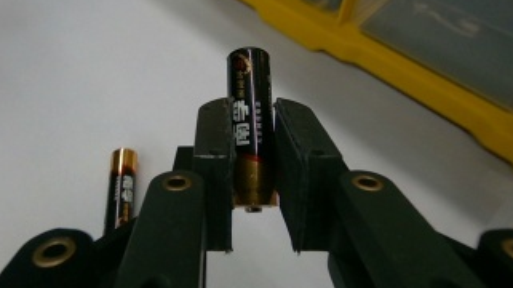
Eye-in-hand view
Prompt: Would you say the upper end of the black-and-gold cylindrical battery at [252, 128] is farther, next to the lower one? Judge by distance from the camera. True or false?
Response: True

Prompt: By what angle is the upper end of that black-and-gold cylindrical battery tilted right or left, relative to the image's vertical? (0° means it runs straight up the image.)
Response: 3 deg left

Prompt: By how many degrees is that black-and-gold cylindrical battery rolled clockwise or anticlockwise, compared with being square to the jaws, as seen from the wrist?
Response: 2 deg anticlockwise

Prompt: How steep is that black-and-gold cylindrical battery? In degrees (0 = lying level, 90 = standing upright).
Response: 23 deg

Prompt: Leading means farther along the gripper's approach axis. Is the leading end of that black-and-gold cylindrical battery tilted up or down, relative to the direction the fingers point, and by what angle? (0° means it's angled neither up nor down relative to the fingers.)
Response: 56 deg up

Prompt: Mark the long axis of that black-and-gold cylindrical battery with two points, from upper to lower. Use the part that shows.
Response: [248, 48] and [257, 210]

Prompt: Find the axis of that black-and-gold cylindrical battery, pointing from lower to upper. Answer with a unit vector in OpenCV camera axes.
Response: x=-0.05, y=-0.98, z=0.17

